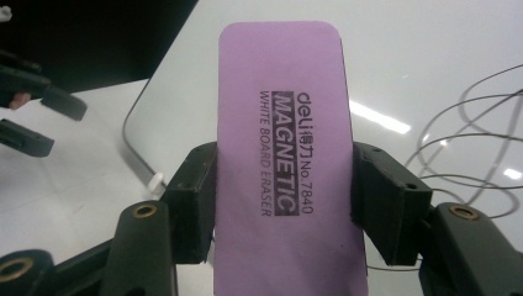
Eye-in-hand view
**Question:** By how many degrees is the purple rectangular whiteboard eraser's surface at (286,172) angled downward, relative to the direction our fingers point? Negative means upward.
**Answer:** -29

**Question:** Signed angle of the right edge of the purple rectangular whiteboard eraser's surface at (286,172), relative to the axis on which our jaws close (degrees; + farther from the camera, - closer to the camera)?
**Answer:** -2

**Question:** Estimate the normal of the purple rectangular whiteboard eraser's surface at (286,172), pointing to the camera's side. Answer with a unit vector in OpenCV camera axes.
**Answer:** x=-0.03, y=-0.19, z=-0.98

